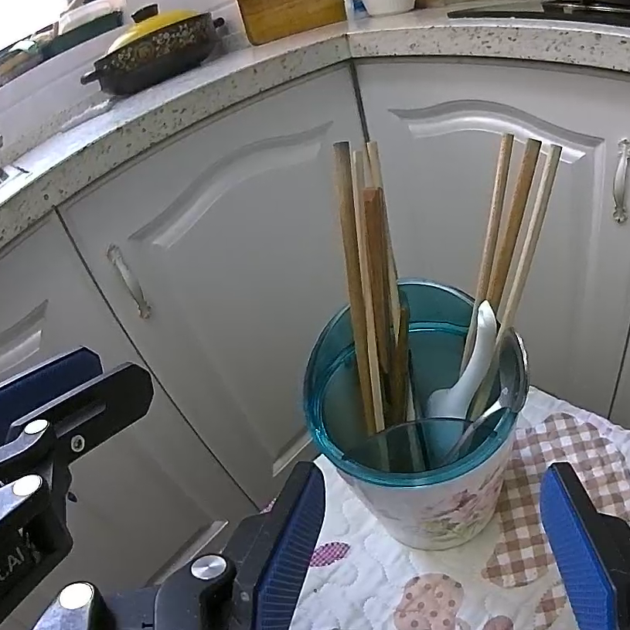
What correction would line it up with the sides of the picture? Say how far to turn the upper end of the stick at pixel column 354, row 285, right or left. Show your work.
Ends: upper column 342, row 141; lower column 370, row 429
Result: turn it right by 6 degrees
